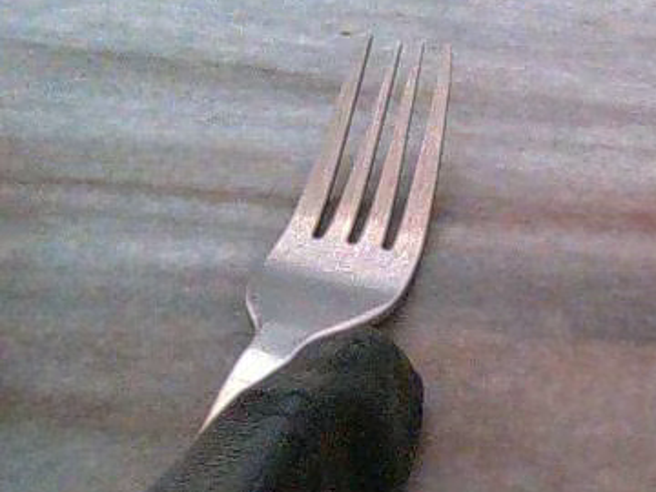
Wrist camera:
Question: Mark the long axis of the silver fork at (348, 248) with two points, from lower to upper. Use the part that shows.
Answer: (202, 425) and (486, 83)

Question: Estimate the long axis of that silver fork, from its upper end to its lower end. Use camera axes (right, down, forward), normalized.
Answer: (-0.53, 0.65, -0.54)

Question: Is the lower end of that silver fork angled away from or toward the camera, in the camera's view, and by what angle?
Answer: toward the camera by 37 deg

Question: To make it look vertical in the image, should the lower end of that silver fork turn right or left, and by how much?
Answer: turn it right by 40 deg

